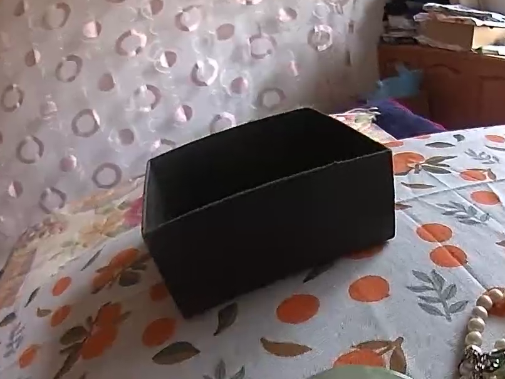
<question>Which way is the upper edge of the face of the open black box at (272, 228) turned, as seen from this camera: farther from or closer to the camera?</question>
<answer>closer to the camera</answer>
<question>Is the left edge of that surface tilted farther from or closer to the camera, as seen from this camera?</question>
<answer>closer to the camera</answer>
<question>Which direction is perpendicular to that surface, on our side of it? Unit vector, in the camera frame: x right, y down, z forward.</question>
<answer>x=0.22, y=0.37, z=-0.90</answer>
